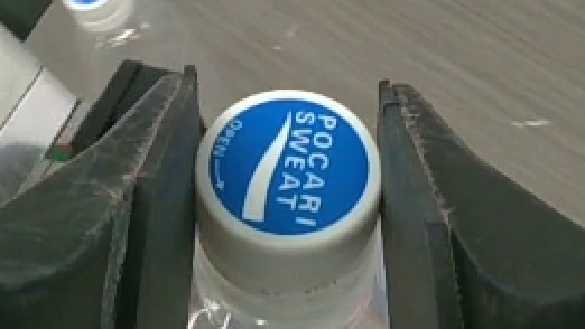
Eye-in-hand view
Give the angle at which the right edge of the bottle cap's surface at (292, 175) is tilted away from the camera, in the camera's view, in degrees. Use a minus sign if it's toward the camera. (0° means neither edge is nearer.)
7
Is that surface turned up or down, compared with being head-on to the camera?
up
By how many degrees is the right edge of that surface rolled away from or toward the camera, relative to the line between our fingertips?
7 degrees away
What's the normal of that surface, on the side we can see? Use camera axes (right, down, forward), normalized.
(0.11, -0.50, -0.86)
